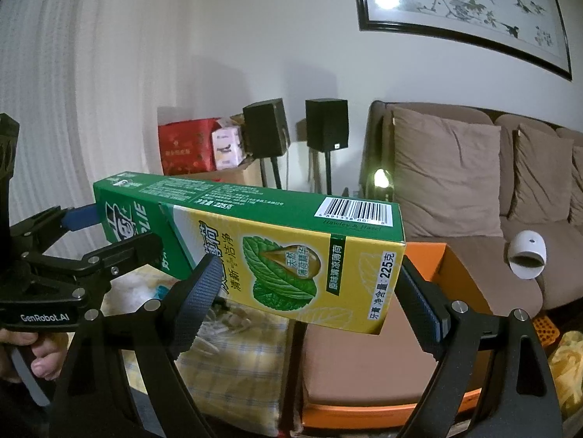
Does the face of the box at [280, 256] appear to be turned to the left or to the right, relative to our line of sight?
to the left
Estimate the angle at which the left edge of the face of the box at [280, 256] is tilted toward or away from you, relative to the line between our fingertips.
17° away from me
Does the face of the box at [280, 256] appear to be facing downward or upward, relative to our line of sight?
downward
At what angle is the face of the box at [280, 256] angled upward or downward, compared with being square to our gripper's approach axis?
4° downward
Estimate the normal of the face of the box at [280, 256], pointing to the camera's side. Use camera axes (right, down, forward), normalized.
x=-0.35, y=0.41, z=-0.84
